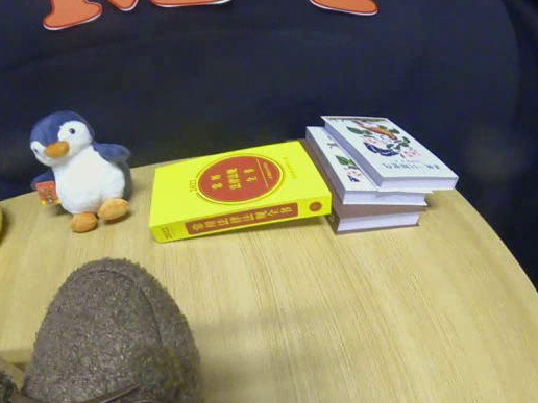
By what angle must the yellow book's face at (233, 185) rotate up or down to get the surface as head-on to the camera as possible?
turn it down by 53°
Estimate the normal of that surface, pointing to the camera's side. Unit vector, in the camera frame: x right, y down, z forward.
(-0.10, -0.76, -0.64)
